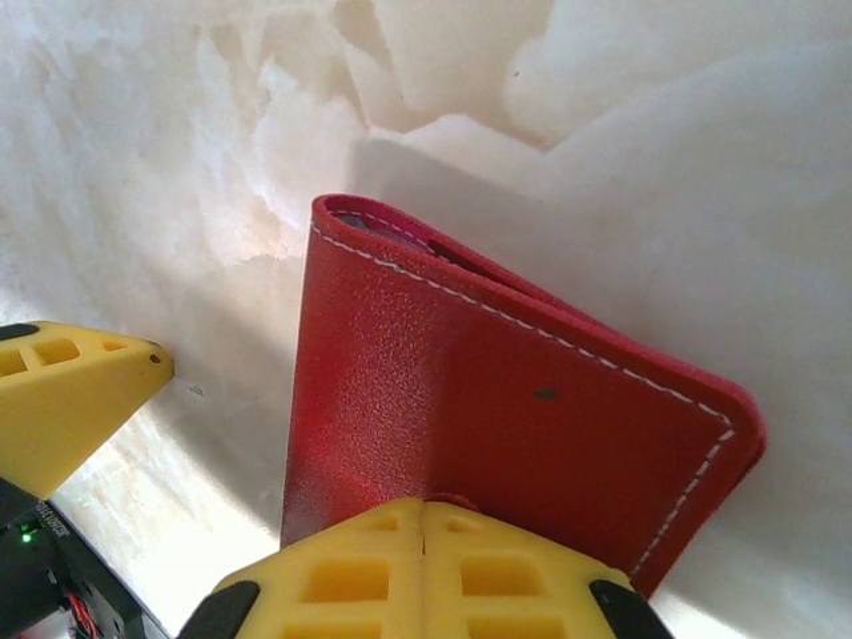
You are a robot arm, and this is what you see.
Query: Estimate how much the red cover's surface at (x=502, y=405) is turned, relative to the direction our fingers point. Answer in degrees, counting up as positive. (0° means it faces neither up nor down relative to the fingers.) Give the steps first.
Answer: Normal (right, down, forward): [-0.50, 0.33, -0.80]
Fingers: [0.00, -0.42, 0.91]
Result: 3
